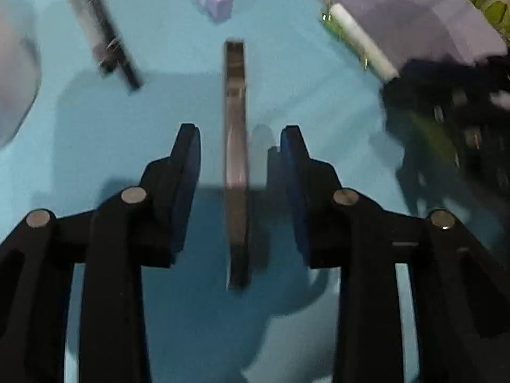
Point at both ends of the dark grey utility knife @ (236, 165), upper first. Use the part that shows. (233, 39) and (240, 289)
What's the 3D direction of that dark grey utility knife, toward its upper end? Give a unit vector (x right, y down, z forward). x=-0.05, y=-0.98, z=0.17
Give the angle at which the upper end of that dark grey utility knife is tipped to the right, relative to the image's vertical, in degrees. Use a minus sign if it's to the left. -2
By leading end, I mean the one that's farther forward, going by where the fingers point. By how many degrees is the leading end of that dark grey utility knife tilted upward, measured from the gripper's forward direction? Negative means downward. 40
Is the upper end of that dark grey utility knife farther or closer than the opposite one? Farther.
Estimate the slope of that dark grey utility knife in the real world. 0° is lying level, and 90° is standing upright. 1 deg.
